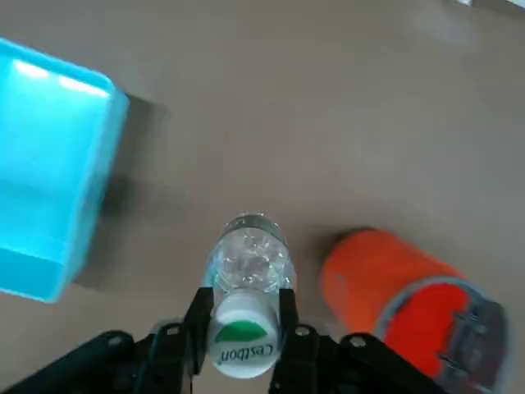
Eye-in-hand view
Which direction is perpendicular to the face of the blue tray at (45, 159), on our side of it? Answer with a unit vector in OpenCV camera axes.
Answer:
(0.11, 0.16, -0.98)
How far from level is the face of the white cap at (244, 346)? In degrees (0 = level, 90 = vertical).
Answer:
7°.
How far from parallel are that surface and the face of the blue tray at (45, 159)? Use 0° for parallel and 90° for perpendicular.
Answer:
7°.
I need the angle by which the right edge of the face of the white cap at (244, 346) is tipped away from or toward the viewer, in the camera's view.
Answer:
4° toward.
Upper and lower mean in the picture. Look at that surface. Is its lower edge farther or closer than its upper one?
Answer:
Farther.
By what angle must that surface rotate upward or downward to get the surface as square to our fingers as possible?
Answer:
Turn it 6° up.
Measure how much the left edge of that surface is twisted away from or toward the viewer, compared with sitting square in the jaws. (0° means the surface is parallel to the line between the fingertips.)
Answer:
1° toward.
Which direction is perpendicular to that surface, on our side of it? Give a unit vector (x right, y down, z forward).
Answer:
(0.00, 0.21, -0.98)
